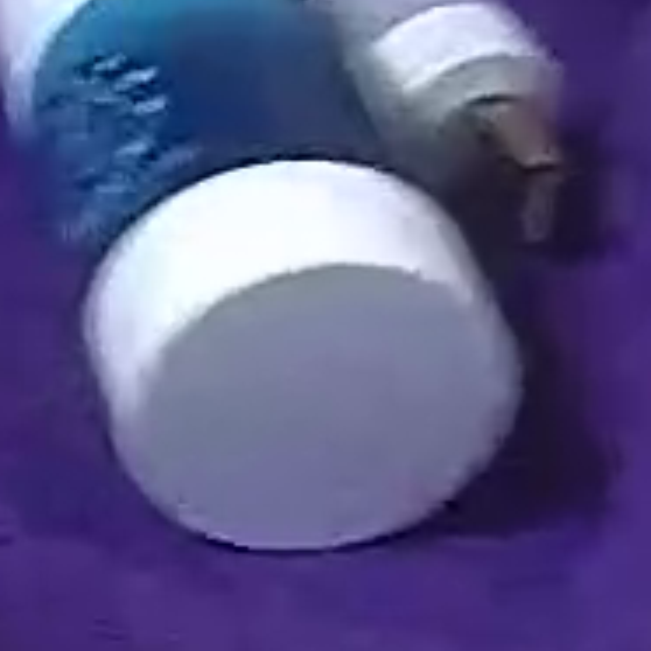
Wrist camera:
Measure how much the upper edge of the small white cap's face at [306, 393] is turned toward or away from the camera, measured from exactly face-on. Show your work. Normal (right, down, forward): (0.23, 0.60, -0.77)
Result: Toward the camera by 40 degrees.
